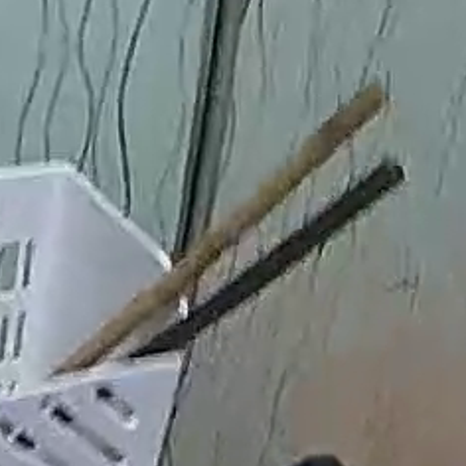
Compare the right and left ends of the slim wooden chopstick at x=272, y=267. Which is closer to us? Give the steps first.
Ends: left x=140, y=363; right x=401, y=167
Axis, right to left (right, down, forward): [-0.74, 0.56, 0.37]
Result: Right
